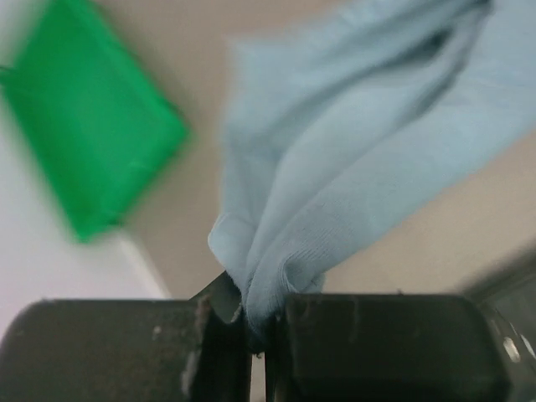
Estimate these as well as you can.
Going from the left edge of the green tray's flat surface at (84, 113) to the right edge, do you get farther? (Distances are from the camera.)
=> No
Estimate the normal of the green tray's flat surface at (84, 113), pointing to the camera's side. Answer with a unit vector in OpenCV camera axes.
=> [-0.40, 0.07, -0.91]
